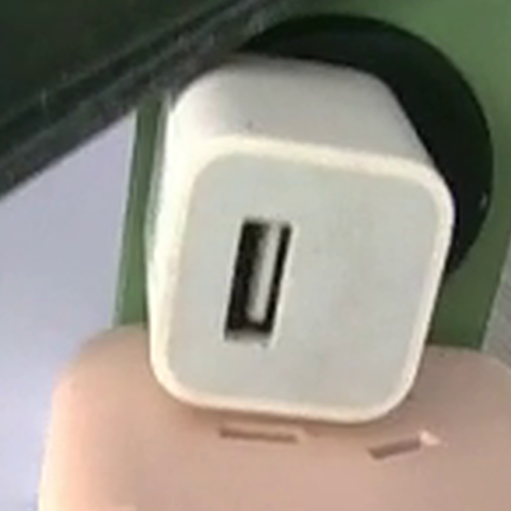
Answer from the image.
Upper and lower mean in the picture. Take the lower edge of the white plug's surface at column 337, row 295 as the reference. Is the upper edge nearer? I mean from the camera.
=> yep
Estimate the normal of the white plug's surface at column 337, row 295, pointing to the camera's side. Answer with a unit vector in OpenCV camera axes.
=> (0.04, 0.36, -0.93)
